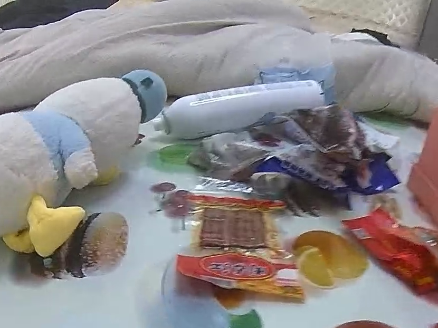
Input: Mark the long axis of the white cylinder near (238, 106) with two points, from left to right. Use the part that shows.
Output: (155, 130) and (322, 90)
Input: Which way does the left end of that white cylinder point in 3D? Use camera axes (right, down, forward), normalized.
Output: x=-0.93, y=0.29, z=-0.24
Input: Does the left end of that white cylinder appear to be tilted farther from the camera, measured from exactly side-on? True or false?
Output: False.
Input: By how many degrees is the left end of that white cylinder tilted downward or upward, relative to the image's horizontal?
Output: Down by 14 deg.
